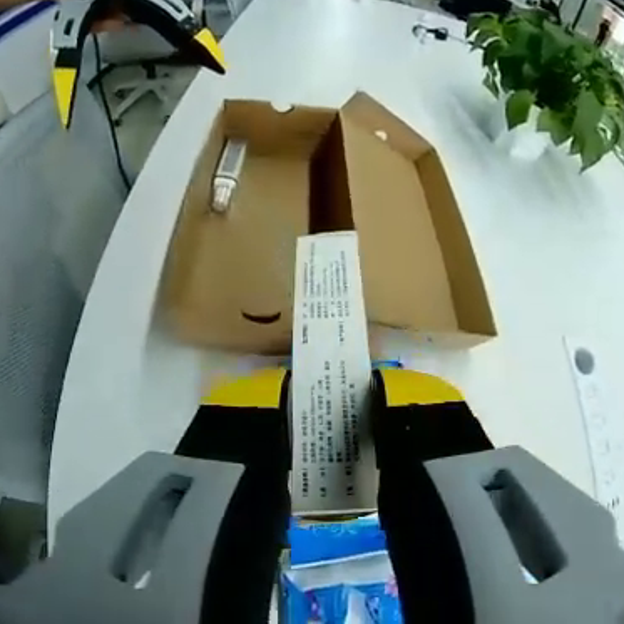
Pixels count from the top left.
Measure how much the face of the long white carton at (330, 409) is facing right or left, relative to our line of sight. 1 degree left.
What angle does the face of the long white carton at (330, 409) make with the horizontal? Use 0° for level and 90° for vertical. 13 degrees.
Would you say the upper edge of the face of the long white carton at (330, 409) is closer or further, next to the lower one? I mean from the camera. Further.
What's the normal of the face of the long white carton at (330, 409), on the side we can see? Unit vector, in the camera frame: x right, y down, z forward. [-0.06, -0.54, -0.84]
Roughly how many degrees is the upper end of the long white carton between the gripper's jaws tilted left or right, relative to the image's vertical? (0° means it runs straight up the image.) 3 degrees left.
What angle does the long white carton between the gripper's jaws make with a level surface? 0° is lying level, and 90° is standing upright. 6 degrees.
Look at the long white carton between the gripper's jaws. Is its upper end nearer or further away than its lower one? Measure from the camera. Further away.
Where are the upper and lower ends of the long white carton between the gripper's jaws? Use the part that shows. (323, 234) and (339, 514)
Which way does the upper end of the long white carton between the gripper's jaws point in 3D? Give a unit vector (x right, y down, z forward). [-0.02, -0.84, 0.54]
